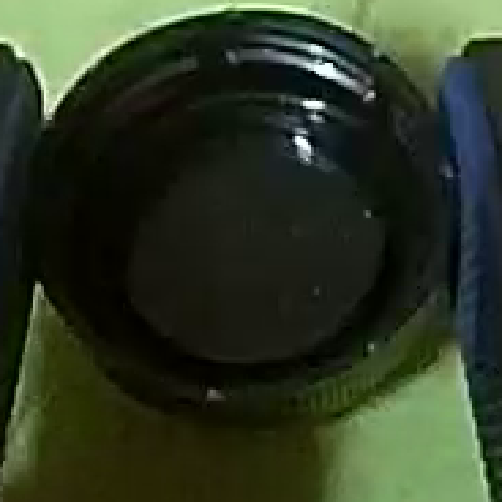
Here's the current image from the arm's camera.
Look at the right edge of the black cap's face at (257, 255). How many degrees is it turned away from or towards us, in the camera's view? towards by 2°
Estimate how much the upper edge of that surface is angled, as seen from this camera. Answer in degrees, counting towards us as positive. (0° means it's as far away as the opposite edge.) 1
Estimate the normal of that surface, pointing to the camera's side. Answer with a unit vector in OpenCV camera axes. x=-0.04, y=0.01, z=-1.00
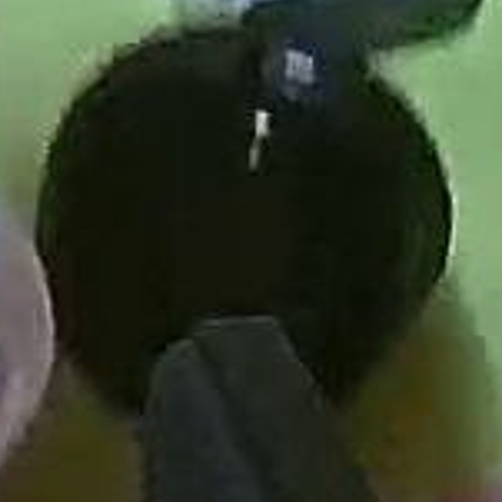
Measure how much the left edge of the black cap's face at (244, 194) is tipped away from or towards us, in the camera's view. towards by 14°
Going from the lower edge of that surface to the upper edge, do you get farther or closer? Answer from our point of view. farther
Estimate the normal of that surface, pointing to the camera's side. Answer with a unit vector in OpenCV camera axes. x=0.22, y=-0.36, z=-0.90
